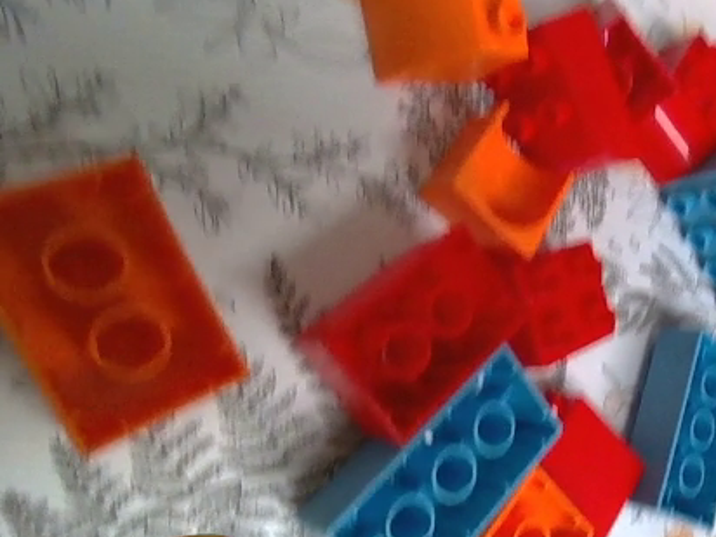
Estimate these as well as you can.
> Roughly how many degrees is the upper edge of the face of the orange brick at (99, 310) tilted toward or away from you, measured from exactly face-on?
3 degrees away
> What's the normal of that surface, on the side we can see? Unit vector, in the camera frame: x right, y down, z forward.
(0.34, -0.10, -0.93)
